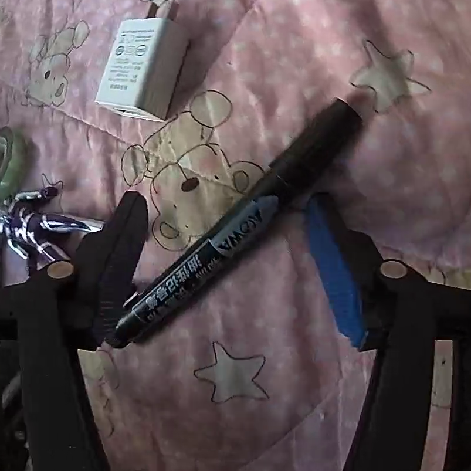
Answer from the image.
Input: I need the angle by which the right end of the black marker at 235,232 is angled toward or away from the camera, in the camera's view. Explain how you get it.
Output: Ends: right 352,107; left 107,344
Axis, left to right (right, down, forward): (0.69, -0.68, -0.27)
Result: 19 deg toward.
